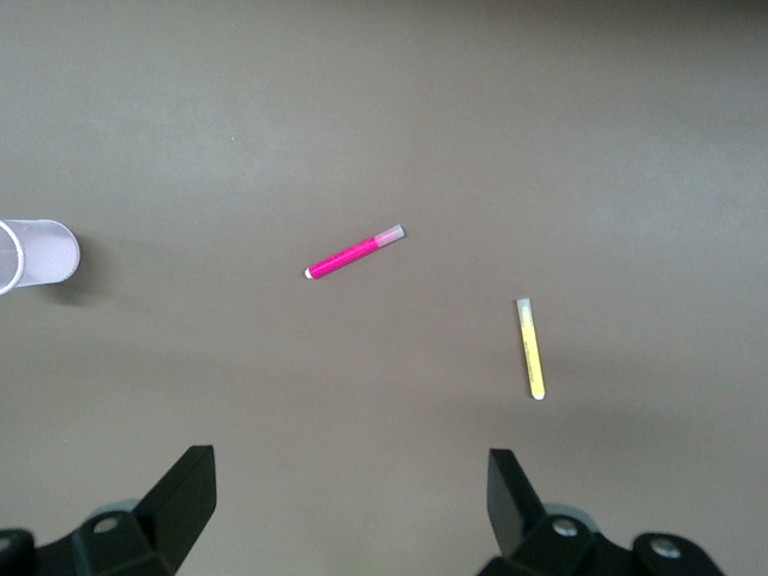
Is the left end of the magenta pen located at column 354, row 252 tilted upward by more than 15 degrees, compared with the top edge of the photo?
No
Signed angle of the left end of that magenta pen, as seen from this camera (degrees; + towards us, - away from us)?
-5
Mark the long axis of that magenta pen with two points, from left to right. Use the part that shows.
column 305, row 276 and column 403, row 229
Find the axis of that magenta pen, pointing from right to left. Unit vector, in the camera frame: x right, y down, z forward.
x=-0.90, y=0.43, z=0.07
